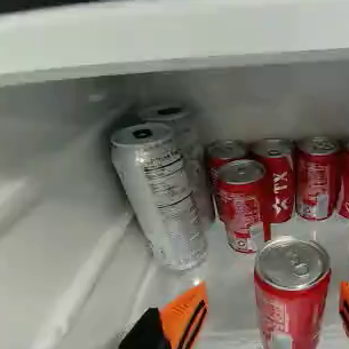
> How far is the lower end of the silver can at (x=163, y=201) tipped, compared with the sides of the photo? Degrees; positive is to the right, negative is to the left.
21
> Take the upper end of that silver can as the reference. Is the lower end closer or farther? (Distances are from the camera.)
farther
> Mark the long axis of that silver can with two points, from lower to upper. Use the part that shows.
(x=188, y=267) and (x=134, y=125)
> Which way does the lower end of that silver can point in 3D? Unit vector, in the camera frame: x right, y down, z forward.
(0.25, 0.89, 0.39)
